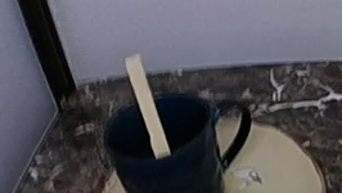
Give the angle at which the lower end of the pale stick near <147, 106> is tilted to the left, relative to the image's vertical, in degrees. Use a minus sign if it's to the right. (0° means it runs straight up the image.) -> -18
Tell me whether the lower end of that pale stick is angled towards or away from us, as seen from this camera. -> towards
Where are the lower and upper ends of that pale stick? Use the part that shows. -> <164, 156> and <131, 56>
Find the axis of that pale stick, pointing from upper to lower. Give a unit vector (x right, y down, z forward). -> x=0.32, y=0.91, z=-0.25
